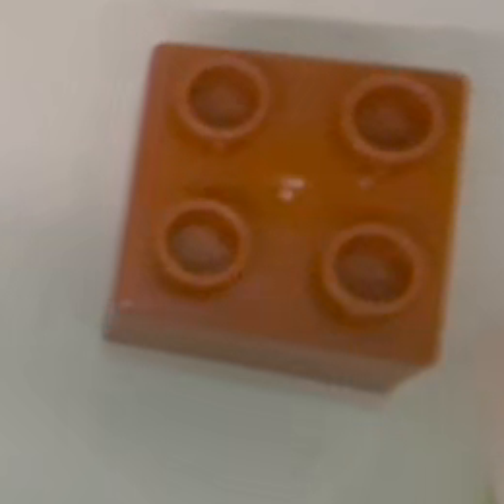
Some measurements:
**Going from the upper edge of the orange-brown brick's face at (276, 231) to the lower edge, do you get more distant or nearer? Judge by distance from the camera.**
Nearer.

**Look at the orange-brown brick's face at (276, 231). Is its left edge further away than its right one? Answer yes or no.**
No.

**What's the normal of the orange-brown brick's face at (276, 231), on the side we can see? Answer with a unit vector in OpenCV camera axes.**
x=0.18, y=-0.17, z=-0.97

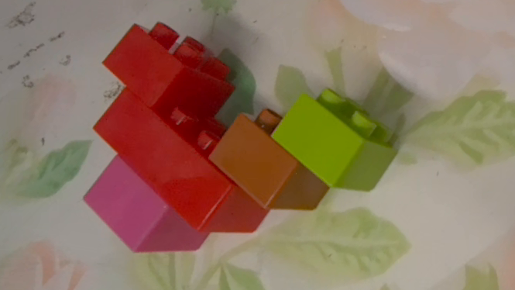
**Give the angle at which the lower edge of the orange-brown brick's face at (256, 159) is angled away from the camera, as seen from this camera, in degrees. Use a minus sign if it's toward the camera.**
-7

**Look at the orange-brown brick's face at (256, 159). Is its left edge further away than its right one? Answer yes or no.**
Yes.

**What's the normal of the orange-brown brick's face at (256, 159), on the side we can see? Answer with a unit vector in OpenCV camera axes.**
x=-0.55, y=-0.12, z=-0.83

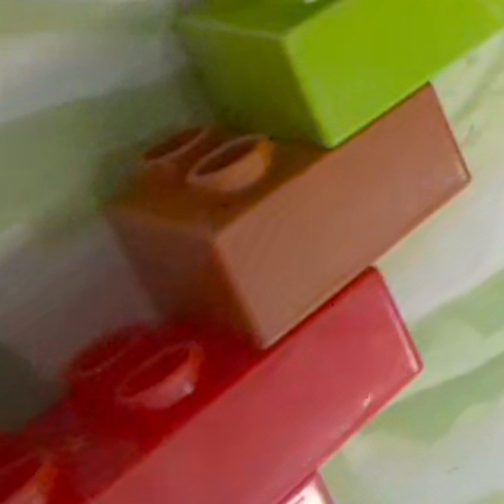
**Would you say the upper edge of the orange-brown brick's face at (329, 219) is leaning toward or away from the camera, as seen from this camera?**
Toward.

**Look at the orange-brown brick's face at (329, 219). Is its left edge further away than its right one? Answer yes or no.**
No.

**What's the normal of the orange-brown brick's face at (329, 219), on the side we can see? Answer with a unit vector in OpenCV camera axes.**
x=0.45, y=0.19, z=-0.87

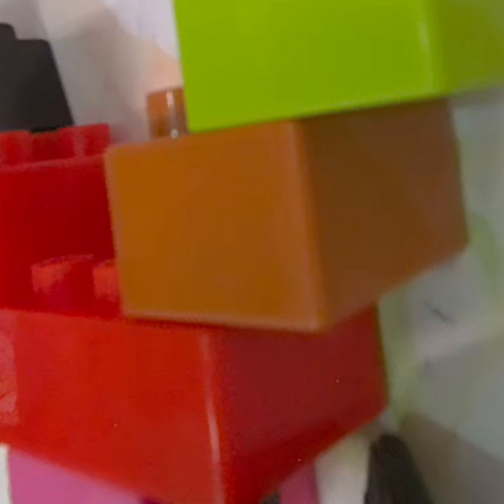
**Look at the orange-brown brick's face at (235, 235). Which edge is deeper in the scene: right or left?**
Left.

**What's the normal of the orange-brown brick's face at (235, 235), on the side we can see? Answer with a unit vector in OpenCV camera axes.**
x=-0.60, y=0.23, z=-0.76

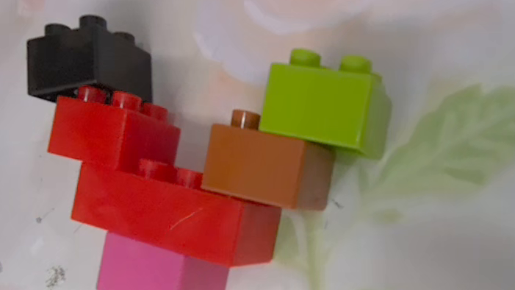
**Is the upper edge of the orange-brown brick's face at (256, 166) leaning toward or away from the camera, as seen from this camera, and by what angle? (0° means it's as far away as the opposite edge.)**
Away by 4°.

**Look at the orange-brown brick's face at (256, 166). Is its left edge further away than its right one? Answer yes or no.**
Yes.

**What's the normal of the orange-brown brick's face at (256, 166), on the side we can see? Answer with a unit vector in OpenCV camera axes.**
x=-0.37, y=-0.11, z=-0.92

